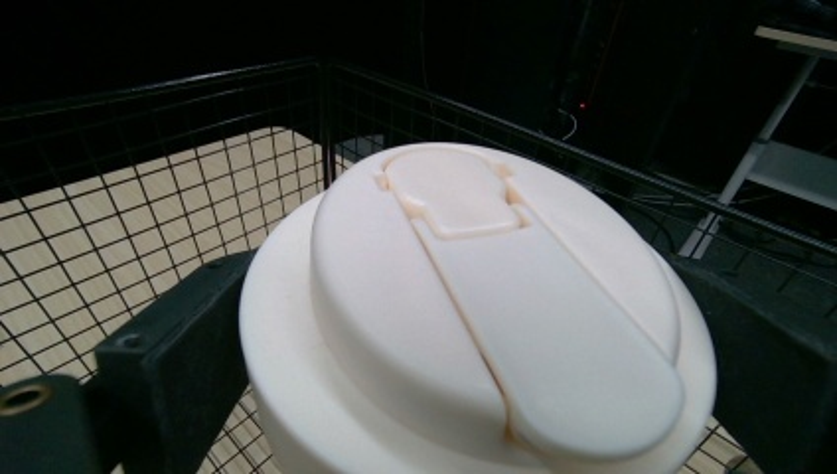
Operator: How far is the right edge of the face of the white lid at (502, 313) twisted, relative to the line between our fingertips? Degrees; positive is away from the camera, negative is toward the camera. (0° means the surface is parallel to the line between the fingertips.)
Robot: 6
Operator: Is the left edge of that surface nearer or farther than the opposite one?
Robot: nearer
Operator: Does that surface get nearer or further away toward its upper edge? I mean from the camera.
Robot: further away
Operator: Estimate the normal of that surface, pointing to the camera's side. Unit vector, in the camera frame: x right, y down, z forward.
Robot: (0.11, -0.73, -0.67)
